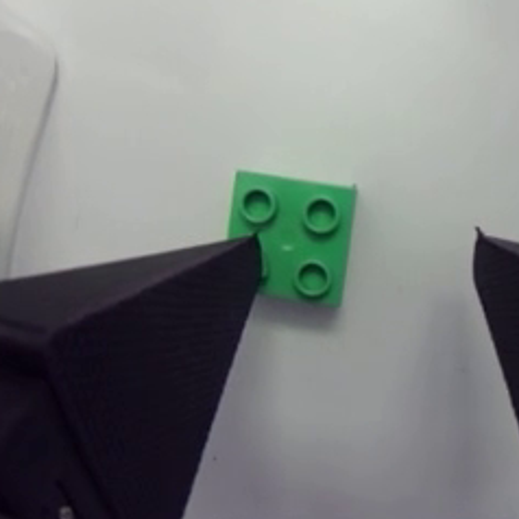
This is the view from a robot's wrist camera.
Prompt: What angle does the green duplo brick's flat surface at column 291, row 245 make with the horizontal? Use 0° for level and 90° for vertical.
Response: 2 degrees.

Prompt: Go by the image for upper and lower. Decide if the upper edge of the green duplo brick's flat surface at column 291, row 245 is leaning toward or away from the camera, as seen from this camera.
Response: Toward the camera.

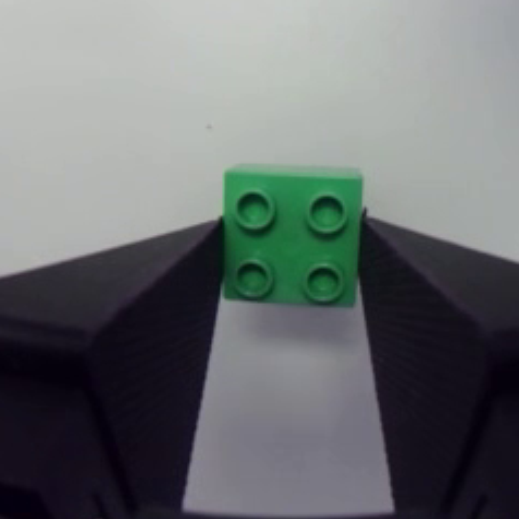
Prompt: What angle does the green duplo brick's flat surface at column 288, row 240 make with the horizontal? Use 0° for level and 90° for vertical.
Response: 2 degrees.

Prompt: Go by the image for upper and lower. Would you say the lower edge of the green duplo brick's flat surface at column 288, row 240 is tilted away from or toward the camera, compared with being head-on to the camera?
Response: Away from the camera.

